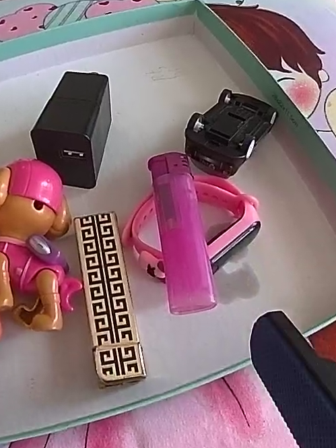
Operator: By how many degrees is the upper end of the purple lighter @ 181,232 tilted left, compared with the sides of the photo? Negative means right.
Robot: 9
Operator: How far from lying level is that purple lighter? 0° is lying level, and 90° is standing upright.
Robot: 4 deg
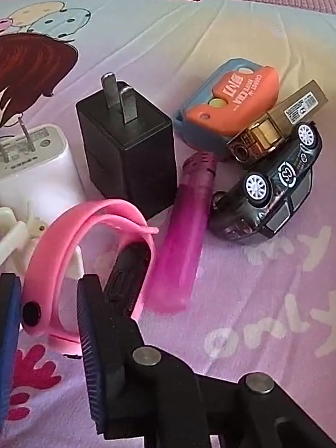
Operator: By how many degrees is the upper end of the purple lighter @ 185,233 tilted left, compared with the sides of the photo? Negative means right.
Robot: -13
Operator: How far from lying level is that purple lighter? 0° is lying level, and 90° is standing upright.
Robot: 4 deg
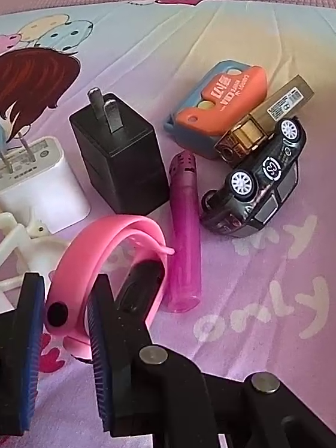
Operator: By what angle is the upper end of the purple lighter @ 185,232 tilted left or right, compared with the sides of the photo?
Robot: 1 deg left
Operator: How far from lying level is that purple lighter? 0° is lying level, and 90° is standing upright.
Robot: 1 deg
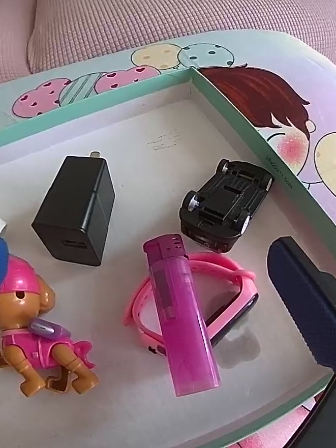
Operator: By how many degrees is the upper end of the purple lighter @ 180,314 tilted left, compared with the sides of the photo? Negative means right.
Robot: 12
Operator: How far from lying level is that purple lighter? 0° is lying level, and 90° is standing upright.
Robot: 3 deg
